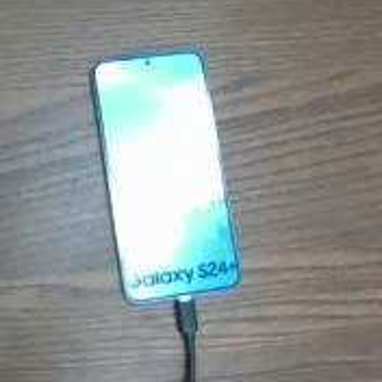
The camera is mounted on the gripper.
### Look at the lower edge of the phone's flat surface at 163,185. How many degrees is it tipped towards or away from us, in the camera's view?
towards by 6 deg

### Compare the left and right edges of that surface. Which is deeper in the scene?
right

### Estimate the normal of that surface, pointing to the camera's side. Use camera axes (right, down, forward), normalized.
x=0.23, y=-0.10, z=-0.97

